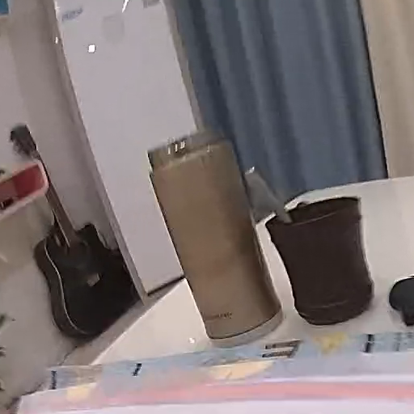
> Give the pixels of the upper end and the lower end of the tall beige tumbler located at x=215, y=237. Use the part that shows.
x=188, y=135 and x=246, y=340
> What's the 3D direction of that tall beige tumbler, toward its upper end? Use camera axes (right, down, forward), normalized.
[-0.29, -0.95, -0.13]
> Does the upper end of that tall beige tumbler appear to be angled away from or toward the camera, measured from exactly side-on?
Toward the camera
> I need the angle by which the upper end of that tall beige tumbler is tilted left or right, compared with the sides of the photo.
16° left
